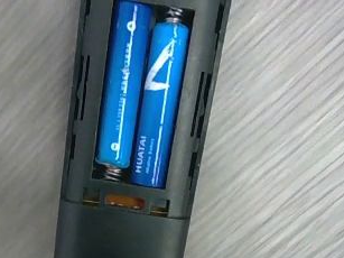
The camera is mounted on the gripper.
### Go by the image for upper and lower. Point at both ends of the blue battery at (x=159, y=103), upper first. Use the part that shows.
(x=174, y=9) and (x=146, y=186)

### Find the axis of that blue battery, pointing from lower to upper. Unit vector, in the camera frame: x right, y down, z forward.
(0.16, -0.99, 0.03)

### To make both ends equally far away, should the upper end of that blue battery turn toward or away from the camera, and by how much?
Turn it 4 deg toward the camera.

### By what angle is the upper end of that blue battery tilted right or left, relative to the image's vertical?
9 deg right.

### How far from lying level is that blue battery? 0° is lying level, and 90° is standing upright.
1 deg.

